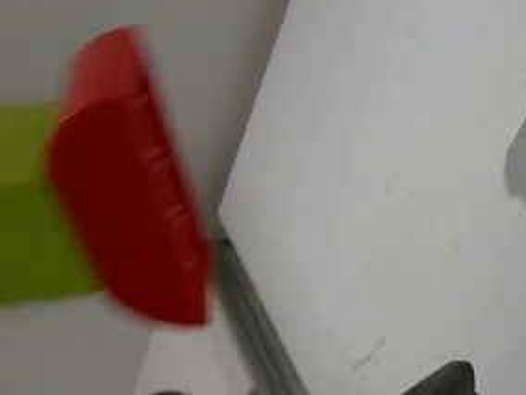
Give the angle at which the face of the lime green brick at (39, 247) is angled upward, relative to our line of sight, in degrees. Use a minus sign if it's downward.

-36

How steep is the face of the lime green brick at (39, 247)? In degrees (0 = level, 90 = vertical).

78°

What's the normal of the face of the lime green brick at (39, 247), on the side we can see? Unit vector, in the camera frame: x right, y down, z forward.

(0.05, 0.53, -0.85)

